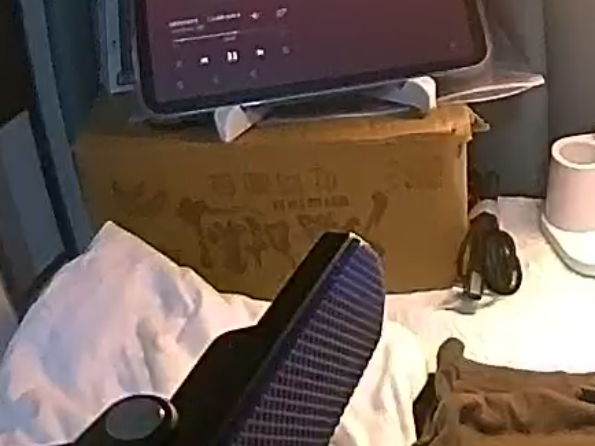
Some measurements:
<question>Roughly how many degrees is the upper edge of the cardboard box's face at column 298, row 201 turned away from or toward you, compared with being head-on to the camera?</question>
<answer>29° toward</answer>
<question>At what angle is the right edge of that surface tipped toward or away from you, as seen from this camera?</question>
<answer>0°</answer>
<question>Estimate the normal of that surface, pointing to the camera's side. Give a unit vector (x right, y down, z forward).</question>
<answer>x=0.00, y=0.50, z=-0.87</answer>
